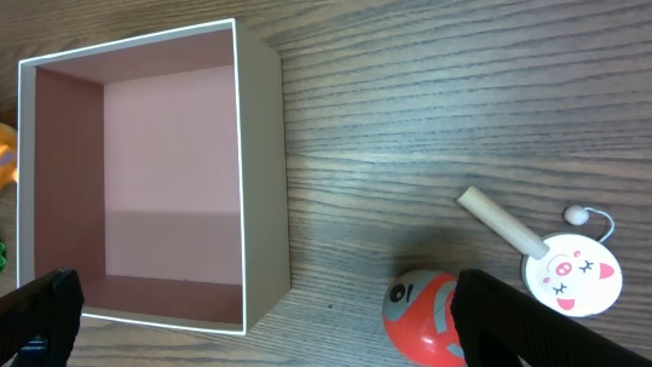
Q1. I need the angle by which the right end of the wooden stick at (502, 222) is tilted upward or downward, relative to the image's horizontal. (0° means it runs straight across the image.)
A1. downward by 38 deg

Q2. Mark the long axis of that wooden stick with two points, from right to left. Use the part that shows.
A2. (544, 255) and (464, 192)

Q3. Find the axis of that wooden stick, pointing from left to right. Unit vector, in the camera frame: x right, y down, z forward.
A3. x=0.74, y=0.66, z=-0.13

